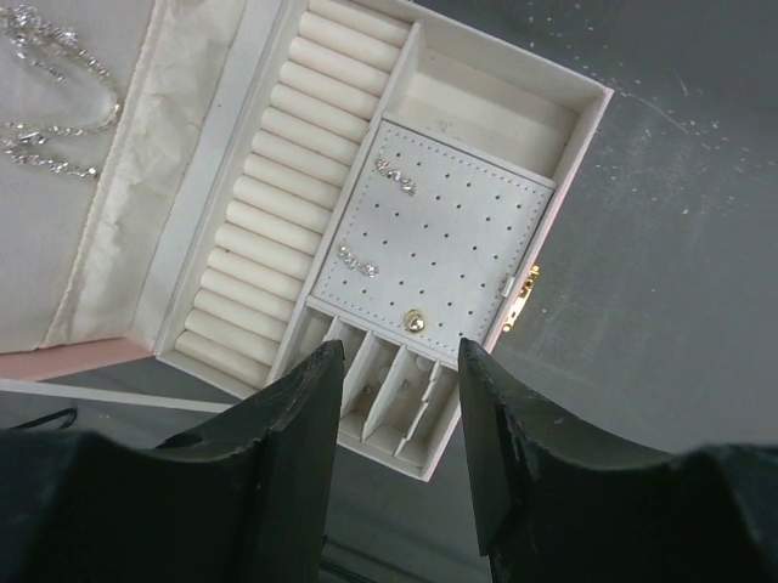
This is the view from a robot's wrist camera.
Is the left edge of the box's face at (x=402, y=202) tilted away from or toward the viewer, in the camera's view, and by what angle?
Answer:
away by 8°
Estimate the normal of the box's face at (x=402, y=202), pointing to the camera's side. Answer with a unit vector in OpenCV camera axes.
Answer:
[-0.17, 0.05, -0.98]
